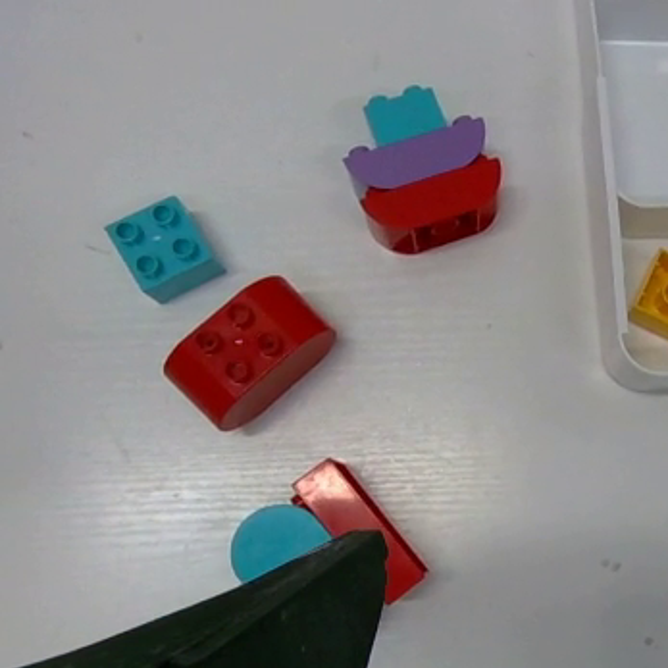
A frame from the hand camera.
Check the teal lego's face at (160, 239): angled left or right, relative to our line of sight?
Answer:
Left.
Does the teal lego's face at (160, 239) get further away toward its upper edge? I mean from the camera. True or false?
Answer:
True.
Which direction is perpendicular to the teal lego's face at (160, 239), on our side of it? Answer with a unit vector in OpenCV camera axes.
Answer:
[-0.13, -0.22, -0.97]
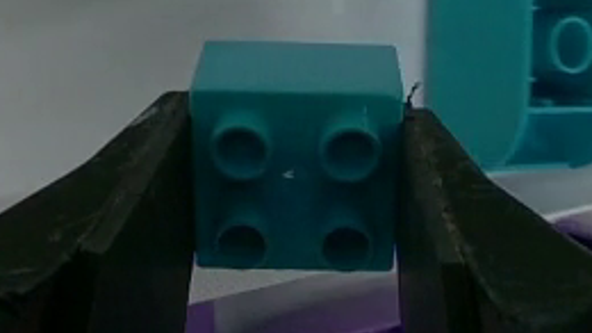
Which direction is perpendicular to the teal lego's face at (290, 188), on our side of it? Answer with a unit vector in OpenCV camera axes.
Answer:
[-0.04, 0.42, -0.91]
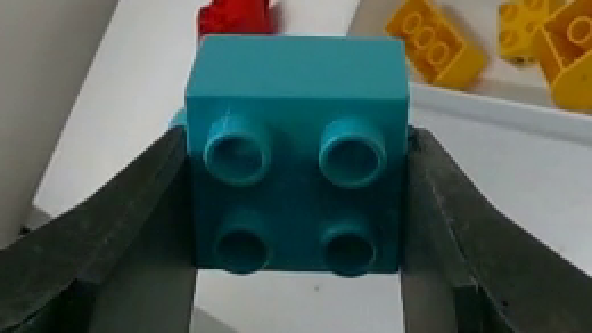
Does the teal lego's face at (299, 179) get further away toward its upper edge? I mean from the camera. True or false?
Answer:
False.
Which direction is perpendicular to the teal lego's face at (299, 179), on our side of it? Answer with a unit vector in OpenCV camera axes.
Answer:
[-0.06, 0.51, -0.86]
